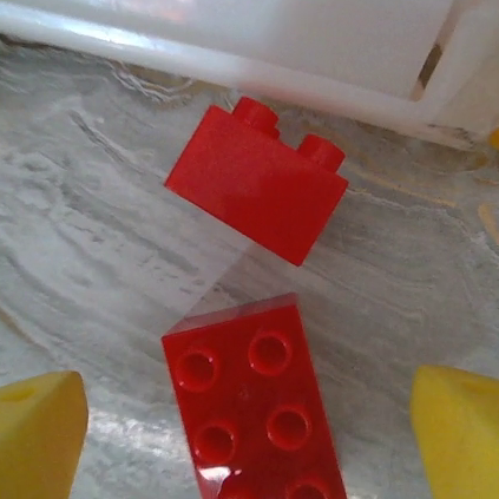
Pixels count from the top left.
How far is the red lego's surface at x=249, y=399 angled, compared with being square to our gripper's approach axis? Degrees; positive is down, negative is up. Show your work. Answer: Normal (right, down, forward): (-0.05, -0.01, -1.00)
Fingers: (-0.02, -0.49, 0.87)
Result: -30
